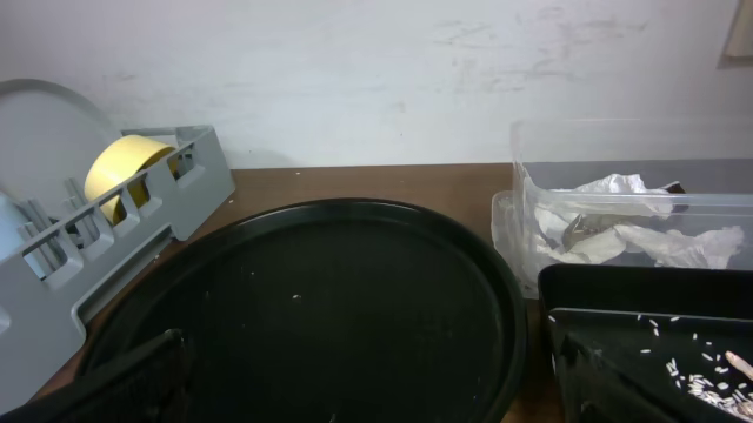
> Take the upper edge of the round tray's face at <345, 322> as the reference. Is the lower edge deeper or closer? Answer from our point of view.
Closer
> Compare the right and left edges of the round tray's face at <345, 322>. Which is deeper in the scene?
Left
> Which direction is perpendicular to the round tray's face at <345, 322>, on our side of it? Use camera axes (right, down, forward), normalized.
[-0.09, -0.86, -0.50]
